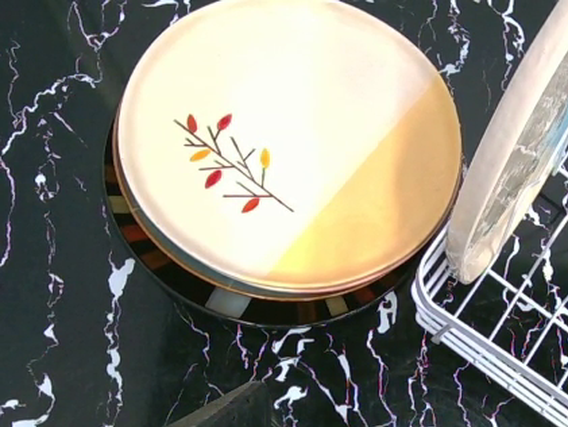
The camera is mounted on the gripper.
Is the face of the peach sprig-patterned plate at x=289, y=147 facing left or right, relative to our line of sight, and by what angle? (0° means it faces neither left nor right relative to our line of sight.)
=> left by 2°
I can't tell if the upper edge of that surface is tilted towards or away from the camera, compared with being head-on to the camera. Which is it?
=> away from the camera
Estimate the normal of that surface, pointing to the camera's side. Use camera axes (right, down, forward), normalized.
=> (-0.05, -0.40, -0.91)
